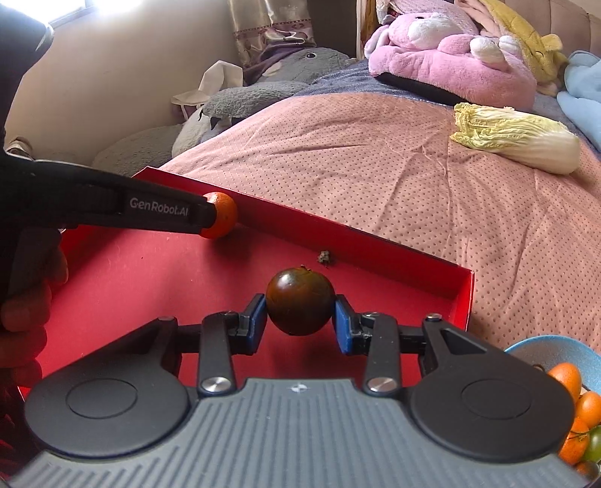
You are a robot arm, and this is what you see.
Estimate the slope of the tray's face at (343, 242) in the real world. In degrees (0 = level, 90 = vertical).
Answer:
80°
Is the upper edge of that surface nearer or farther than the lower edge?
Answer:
Nearer
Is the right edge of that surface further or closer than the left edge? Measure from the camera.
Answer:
Closer
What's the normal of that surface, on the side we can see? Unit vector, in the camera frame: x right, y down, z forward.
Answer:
[-0.47, 0.56, -0.68]
